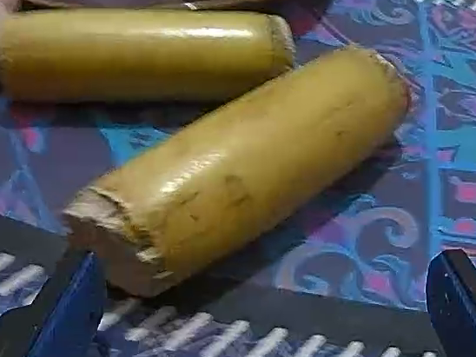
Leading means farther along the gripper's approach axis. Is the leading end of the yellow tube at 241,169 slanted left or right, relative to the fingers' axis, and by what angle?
51 deg right
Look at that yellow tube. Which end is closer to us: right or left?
Left
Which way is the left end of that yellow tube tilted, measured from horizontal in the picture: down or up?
Down
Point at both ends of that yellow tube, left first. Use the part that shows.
87,267 and 394,68
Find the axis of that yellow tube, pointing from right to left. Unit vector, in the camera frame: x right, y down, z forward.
x=-0.76, y=0.50, z=-0.43
